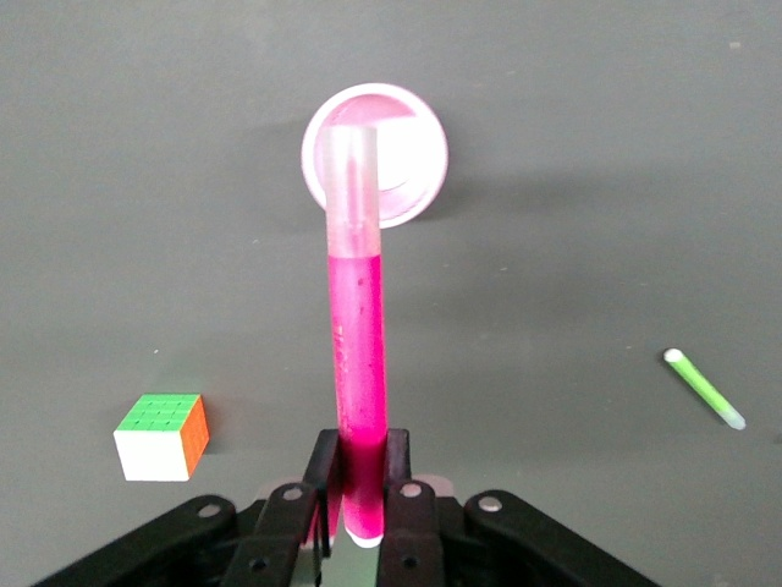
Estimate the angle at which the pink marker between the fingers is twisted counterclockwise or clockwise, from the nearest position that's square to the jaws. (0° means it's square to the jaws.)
0 degrees
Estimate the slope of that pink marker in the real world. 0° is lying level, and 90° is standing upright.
13 degrees
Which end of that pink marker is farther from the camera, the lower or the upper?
Lower
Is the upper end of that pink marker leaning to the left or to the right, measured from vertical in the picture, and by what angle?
Left by 2 degrees
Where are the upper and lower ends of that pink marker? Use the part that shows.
x=350, y=126 and x=366, y=547
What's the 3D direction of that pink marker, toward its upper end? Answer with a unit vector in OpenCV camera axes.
(-0.02, -0.98, -0.18)
